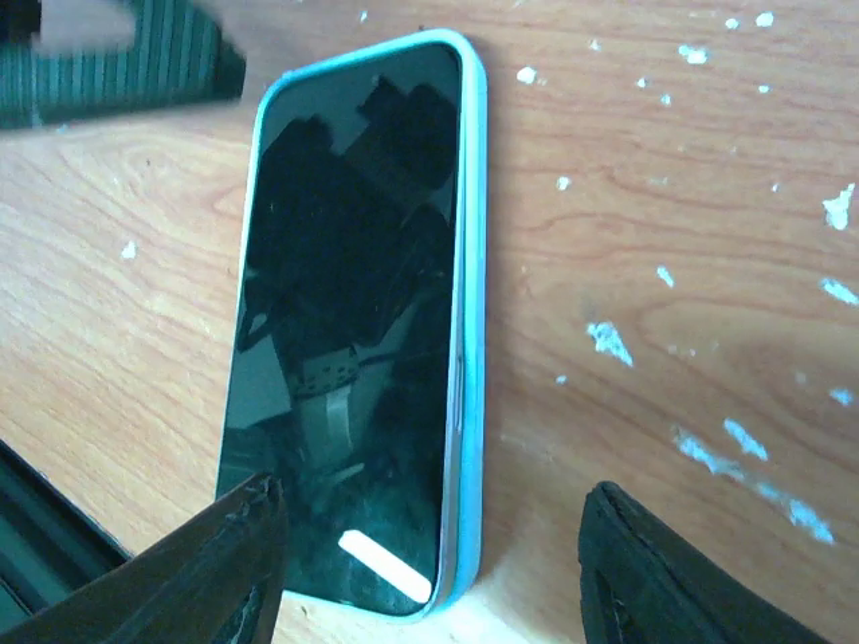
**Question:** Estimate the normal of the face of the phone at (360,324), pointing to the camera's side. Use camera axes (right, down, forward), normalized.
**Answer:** (-0.45, -0.13, -0.88)

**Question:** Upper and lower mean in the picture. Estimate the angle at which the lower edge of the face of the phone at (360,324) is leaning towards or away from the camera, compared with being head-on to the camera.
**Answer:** 9° towards

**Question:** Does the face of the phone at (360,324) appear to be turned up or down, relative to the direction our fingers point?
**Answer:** up

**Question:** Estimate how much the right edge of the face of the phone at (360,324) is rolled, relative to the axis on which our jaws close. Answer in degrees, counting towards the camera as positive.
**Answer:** 25

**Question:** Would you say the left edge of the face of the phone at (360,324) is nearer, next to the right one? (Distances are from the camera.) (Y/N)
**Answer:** N

